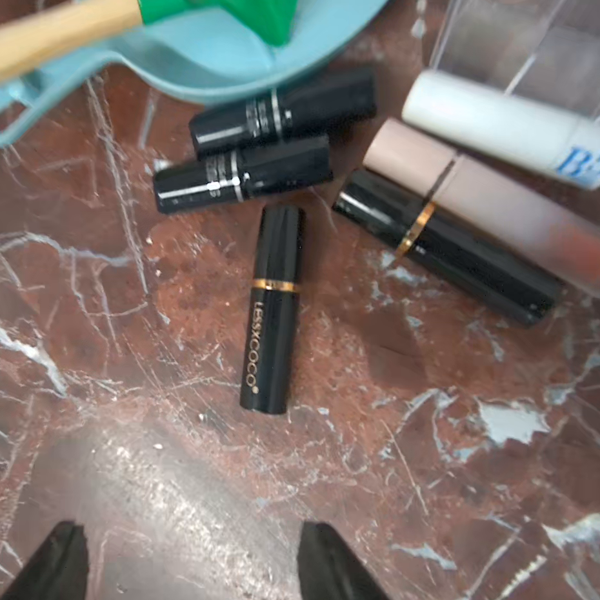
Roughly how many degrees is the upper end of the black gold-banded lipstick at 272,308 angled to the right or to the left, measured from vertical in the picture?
6 degrees right
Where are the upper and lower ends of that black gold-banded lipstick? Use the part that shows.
282,204 and 262,412
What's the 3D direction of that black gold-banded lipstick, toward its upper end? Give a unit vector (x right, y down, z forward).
(0.11, -0.99, 0.01)
